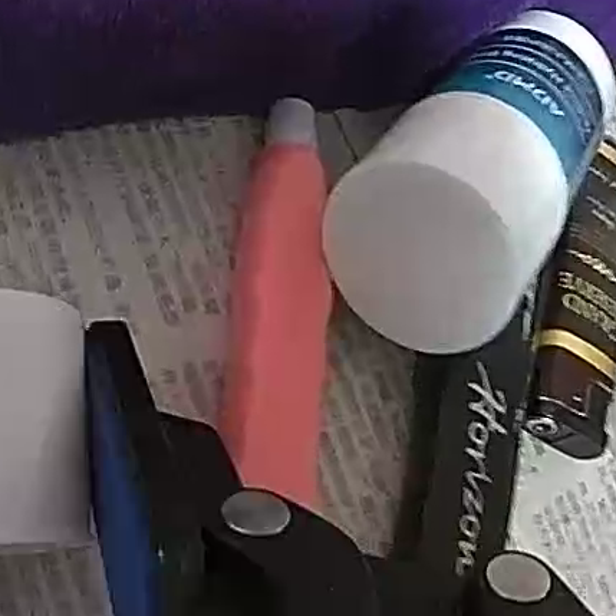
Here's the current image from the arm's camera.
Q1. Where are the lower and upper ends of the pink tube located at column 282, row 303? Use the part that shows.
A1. column 264, row 502 and column 288, row 102

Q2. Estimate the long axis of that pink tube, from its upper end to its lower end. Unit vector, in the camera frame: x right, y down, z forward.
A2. x=-0.03, y=0.92, z=-0.40

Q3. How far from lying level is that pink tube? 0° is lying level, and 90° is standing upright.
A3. 2°

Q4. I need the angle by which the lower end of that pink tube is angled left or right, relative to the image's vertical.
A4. left by 3°

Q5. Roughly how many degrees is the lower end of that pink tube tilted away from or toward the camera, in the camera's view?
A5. toward by 25°

